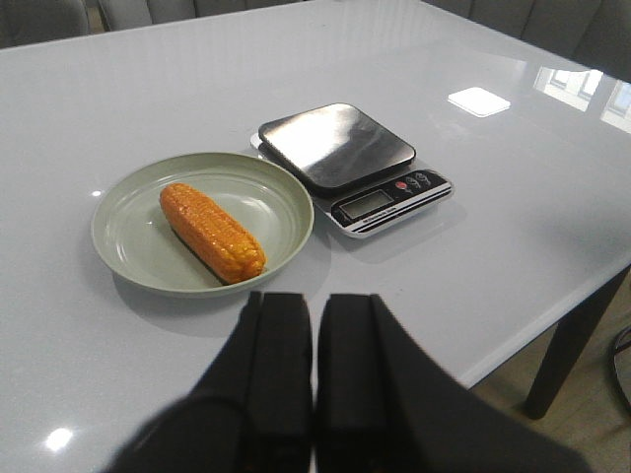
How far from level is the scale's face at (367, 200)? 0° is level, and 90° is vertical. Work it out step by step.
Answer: Normal (right, down, forward): [0.13, -0.67, -0.73]
Up: [0.06, -0.73, -0.68]
Result: 6°
